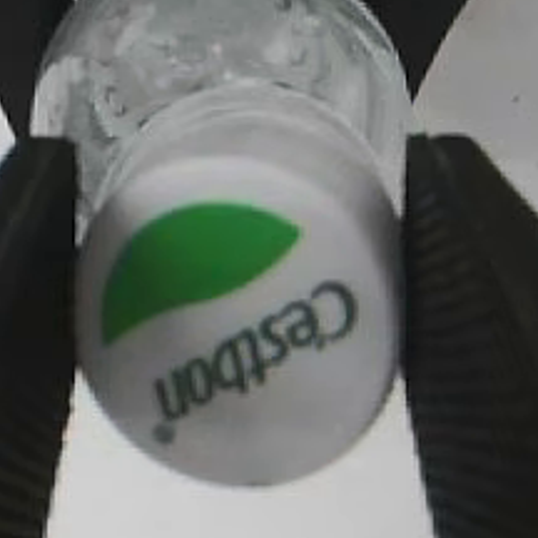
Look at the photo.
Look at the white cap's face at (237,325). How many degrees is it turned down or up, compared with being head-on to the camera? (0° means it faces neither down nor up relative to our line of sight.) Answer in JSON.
{"direction": "down", "degrees": 21}
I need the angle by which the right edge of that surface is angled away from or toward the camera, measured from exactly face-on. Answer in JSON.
{"direction": "toward", "degrees": 6}
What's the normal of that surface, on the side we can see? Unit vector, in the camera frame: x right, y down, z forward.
x=-0.07, y=0.32, z=-0.95
